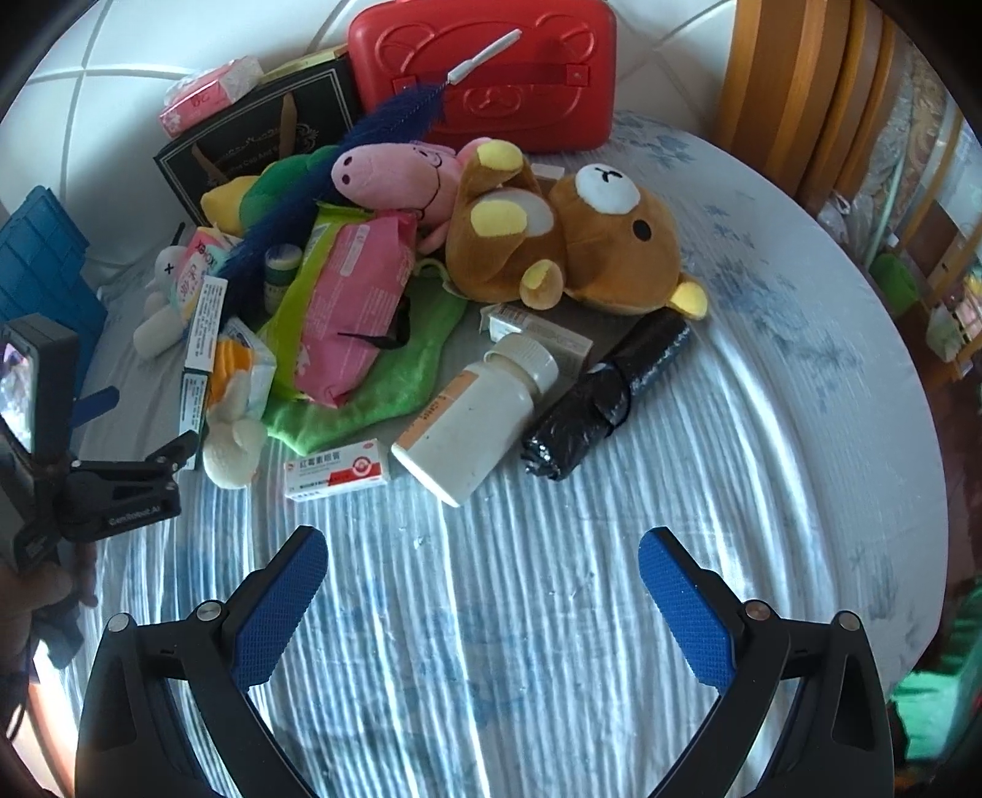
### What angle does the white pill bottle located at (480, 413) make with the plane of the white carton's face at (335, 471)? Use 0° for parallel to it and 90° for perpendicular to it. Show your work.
Ends: lower (423, 485); upper (538, 342)
Axis, upper to lower (right, down, forward): (-0.58, 0.72, -0.39)
Other normal: (-0.07, -0.43, -0.90)
Result: 4°

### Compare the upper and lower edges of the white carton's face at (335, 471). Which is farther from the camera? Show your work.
Normal (right, down, forward): (-0.07, -0.43, -0.90)
Result: upper

